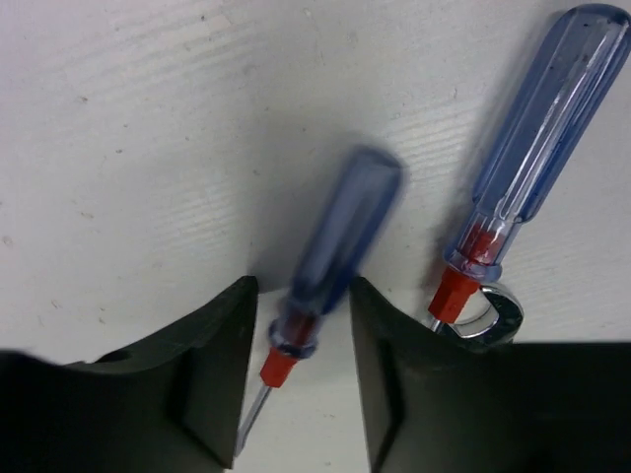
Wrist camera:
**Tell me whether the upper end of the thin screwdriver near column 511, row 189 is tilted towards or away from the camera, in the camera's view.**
towards

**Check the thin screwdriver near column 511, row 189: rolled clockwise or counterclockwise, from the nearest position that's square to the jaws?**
clockwise

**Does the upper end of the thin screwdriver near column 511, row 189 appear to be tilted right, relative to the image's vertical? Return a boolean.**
true

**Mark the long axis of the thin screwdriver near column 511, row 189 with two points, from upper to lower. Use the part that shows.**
column 610, row 5 and column 435, row 330

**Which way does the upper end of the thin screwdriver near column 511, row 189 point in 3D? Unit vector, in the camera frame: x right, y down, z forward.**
(0.27, -0.86, -0.43)

